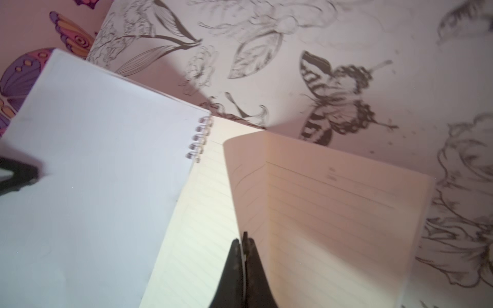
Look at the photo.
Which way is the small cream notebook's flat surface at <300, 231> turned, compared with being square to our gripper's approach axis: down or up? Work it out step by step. Normal (right, down, forward): [-0.36, -0.19, -0.91]
Fingers: [-0.01, -0.46, 0.89]
Result: Up
